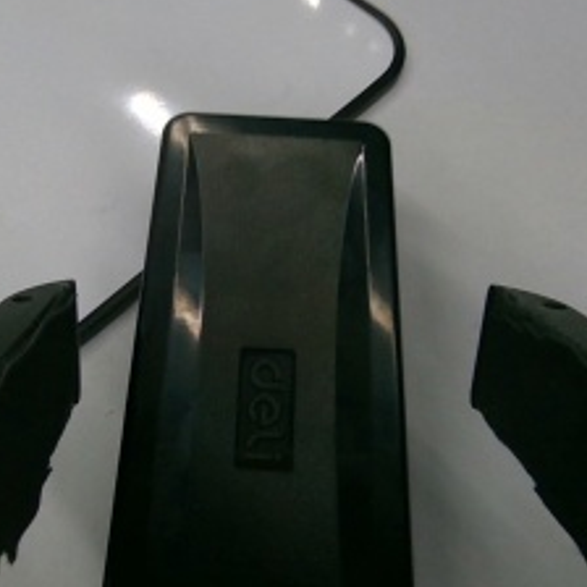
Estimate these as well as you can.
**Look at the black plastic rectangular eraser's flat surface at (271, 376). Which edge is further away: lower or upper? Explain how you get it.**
Normal (right, down, forward): [0.08, -0.38, -0.92]
Result: upper

